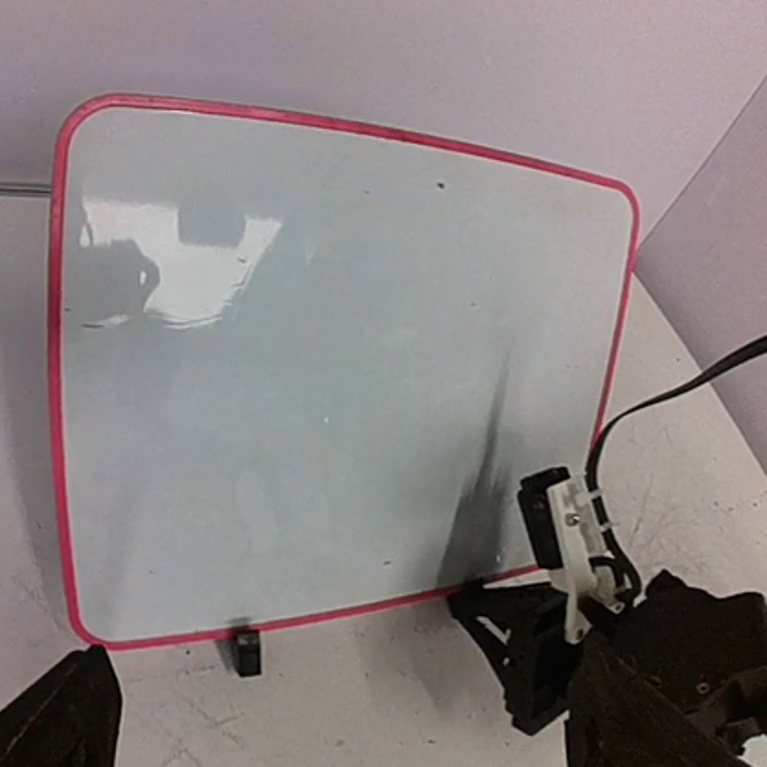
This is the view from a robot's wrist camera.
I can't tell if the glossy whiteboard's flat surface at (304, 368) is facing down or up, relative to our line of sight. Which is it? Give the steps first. Normal (right, down, forward): x=0.48, y=0.35, z=-0.81
Result: down
